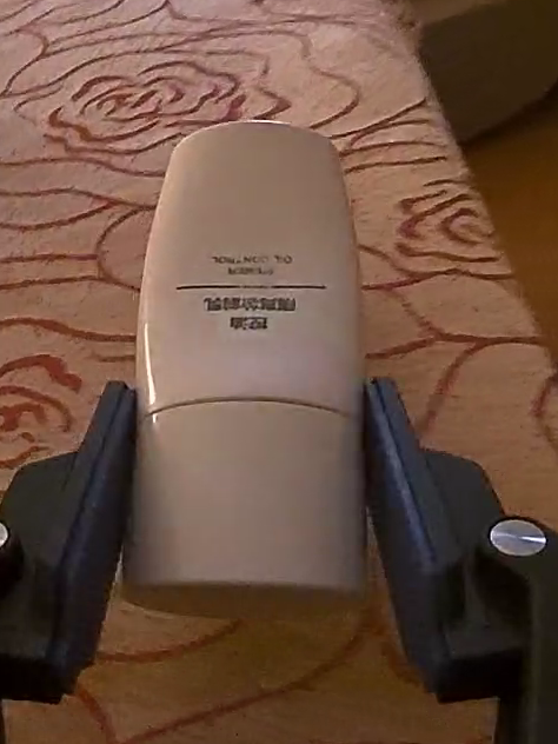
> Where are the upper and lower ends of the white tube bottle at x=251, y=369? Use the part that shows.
x=246, y=121 and x=256, y=615
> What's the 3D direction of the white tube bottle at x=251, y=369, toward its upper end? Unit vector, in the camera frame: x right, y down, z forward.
(-0.04, -0.86, 0.51)
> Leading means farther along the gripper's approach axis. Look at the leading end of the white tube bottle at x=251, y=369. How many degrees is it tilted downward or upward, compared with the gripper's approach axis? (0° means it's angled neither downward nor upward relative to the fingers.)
Up by 33°.
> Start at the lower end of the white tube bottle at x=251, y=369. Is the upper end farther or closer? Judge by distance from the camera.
Farther.
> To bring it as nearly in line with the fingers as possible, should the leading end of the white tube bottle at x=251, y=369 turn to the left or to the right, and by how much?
Turn it right by 1°.
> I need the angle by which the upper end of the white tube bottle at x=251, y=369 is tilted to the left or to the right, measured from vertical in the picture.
Left by 1°.
